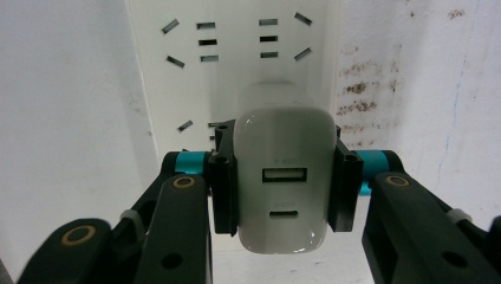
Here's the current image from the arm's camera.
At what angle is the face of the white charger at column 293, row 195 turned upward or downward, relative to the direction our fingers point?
0°
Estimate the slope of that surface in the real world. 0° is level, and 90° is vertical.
4°
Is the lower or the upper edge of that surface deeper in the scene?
the lower edge
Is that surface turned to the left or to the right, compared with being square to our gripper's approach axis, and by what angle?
to the right by 2°
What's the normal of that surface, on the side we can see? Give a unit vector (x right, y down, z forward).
(0.03, 0.31, -0.95)
